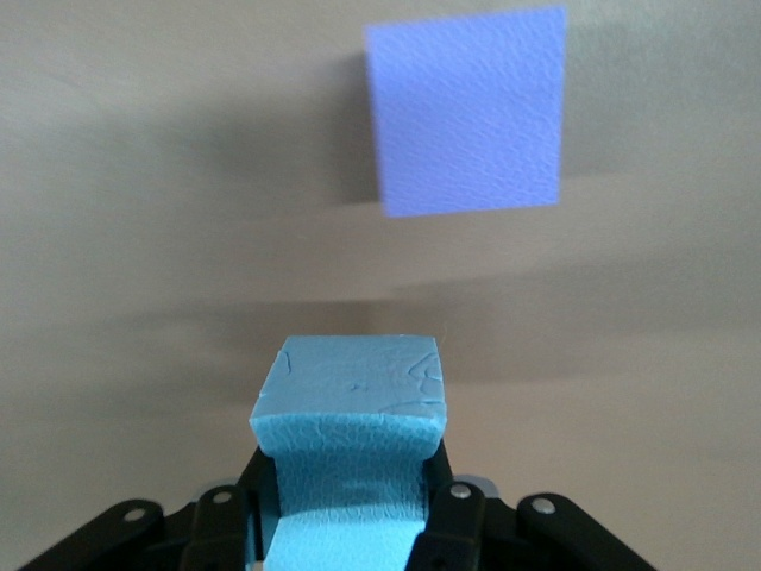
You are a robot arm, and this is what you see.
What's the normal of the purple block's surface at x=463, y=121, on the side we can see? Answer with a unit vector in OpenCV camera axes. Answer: x=-0.14, y=0.44, z=-0.89
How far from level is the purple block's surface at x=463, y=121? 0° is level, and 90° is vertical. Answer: 5 deg.
